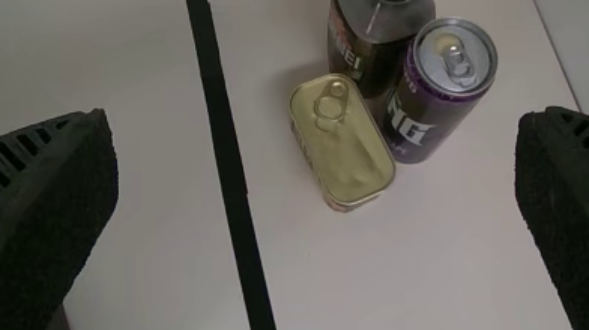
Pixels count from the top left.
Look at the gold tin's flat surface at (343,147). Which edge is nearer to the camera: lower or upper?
The lower edge.

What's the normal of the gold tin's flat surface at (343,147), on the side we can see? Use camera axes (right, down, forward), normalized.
x=-0.05, y=-0.21, z=-0.98

